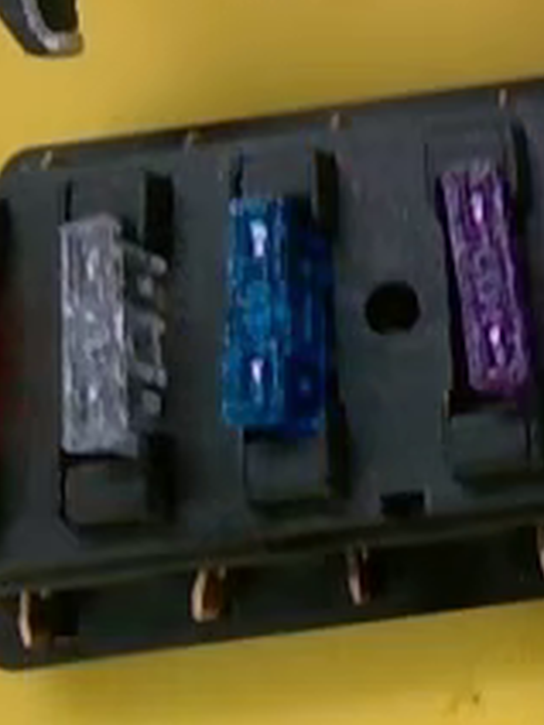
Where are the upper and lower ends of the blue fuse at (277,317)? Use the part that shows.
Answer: (285,199) and (269,438)
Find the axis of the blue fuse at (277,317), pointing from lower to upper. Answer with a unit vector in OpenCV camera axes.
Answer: [0.03, -0.97, 0.22]
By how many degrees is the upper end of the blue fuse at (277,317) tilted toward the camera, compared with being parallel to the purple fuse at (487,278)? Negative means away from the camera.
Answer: -1
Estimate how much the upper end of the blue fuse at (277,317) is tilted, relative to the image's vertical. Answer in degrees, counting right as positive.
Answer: 4
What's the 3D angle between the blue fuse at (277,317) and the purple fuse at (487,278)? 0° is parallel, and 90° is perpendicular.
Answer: 9 deg.
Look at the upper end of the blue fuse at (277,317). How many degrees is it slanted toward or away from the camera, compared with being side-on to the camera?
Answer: 15 deg away from the camera.
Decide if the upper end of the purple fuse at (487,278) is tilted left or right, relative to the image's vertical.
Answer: Left.
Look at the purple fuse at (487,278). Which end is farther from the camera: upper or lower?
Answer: The upper end.
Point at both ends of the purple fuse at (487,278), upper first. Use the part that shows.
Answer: (469,163) and (506,396)
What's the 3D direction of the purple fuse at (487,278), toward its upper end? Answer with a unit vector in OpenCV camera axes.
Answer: [-0.13, -0.97, 0.21]
